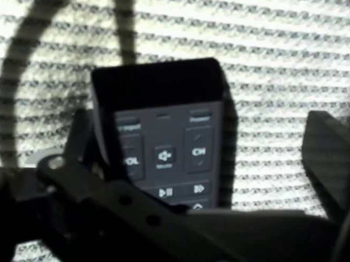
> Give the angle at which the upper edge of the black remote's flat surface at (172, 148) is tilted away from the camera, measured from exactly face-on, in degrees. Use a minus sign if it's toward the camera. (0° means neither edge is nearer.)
-28
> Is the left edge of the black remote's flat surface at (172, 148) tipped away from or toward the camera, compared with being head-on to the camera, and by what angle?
16 degrees toward
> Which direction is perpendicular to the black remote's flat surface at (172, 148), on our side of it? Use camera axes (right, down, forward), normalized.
(0.26, 0.42, -0.87)
